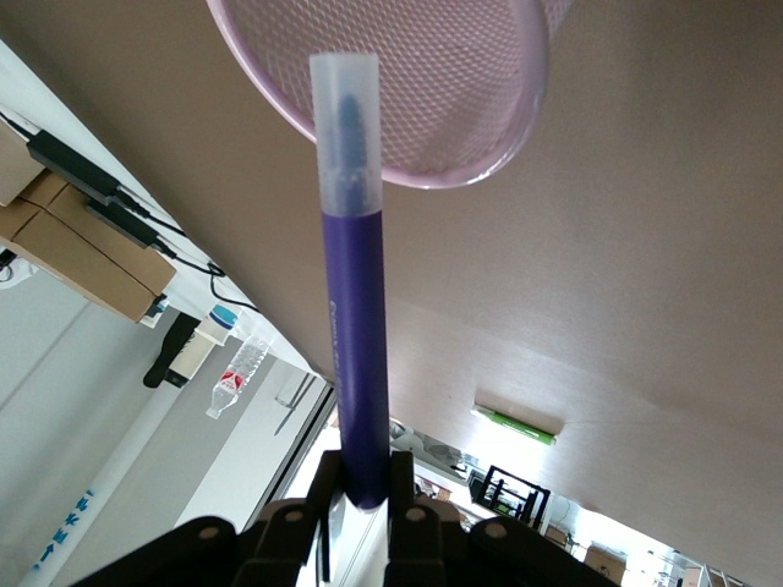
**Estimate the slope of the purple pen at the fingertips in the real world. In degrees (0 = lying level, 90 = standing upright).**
38 degrees

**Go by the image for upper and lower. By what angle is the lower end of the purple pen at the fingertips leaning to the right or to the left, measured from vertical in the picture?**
Right by 3 degrees

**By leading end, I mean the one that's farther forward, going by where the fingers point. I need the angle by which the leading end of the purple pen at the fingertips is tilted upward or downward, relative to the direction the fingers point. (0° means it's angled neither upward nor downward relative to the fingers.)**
Down by 73 degrees

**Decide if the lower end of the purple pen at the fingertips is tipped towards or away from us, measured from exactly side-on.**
Away

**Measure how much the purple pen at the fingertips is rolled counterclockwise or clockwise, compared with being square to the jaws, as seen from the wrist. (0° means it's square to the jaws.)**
0 degrees

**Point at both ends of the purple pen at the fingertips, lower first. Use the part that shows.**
(369, 509) and (344, 53)

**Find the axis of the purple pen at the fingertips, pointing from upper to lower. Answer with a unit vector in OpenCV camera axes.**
[0.02, 0.93, 0.37]

